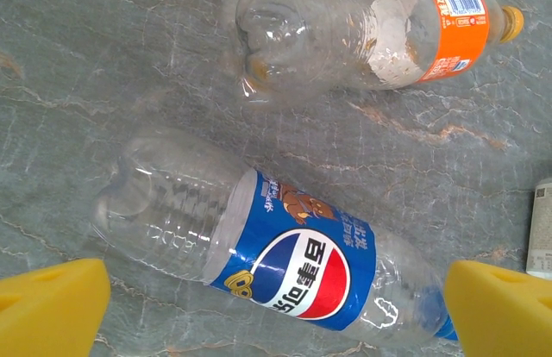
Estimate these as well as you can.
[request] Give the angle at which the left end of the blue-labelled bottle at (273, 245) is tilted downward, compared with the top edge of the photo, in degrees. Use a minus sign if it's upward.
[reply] -24
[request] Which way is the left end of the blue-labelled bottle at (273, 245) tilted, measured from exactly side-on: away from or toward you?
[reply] Toward.
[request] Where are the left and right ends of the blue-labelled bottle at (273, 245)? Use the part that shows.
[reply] (110, 171) and (458, 327)
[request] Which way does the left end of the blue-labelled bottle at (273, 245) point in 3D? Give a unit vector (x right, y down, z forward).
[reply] x=-0.85, y=-0.43, z=-0.31
